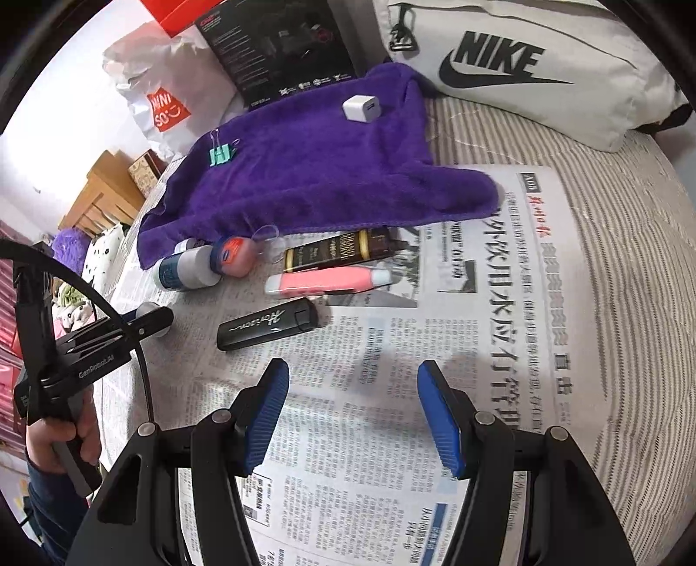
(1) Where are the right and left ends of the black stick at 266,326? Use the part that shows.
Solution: 317,310 and 215,342
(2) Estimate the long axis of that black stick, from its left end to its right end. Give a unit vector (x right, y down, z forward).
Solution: x=0.93, y=-0.31, z=-0.18
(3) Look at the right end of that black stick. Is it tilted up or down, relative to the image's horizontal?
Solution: Up
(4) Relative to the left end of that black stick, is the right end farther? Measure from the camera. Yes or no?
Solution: No
